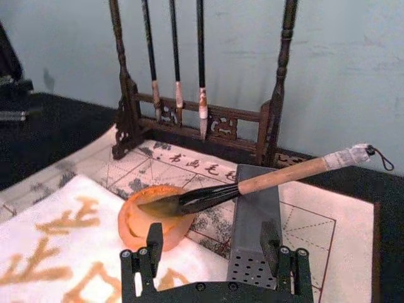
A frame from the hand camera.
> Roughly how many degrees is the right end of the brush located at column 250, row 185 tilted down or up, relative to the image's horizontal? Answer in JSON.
{"direction": "up", "degrees": 16}
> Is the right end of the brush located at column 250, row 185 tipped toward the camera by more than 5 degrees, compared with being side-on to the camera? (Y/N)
Y
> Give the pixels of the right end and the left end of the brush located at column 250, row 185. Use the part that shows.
column 374, row 150 and column 140, row 216
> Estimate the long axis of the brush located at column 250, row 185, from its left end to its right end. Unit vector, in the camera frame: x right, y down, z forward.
[0.81, -0.32, -0.49]
